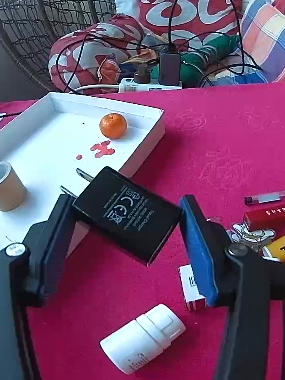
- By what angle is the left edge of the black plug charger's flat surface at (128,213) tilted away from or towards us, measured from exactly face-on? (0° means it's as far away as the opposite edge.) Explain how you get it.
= Normal (right, down, forward): (0.05, -0.36, -0.93)
Result: 0°
